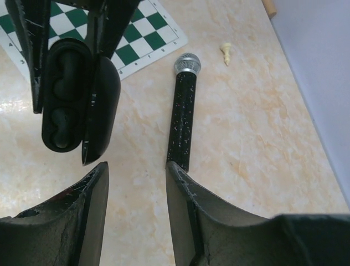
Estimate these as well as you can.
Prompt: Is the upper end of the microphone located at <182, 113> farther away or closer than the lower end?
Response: farther away

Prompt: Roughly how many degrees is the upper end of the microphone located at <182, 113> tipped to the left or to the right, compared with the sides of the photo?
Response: 6 deg right

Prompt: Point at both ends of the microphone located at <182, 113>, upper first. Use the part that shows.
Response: <188, 53> and <176, 170>

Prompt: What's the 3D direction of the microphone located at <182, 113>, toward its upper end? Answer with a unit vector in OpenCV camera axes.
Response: [0.10, -0.94, 0.32]

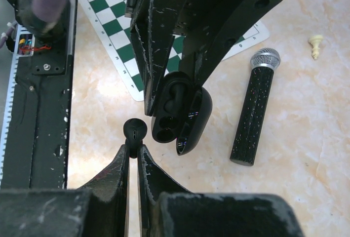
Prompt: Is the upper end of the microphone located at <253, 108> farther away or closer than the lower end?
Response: farther away

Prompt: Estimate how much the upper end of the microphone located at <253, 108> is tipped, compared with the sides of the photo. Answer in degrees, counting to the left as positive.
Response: -13

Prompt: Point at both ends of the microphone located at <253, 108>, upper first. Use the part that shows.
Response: <267, 48> and <240, 164>

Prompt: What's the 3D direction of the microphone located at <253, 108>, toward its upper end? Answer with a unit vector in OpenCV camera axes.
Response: [0.28, -0.92, 0.26]

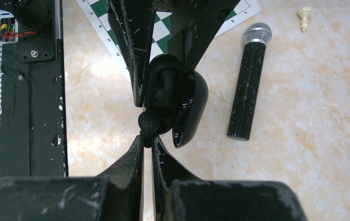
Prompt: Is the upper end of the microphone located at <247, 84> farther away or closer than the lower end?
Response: farther away

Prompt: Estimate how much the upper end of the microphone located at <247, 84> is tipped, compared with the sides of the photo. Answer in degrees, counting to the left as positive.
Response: -10

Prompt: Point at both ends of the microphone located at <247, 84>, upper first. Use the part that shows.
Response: <258, 22> and <237, 139>

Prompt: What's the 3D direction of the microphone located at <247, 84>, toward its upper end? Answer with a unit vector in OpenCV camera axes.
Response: [0.23, -0.96, 0.17]

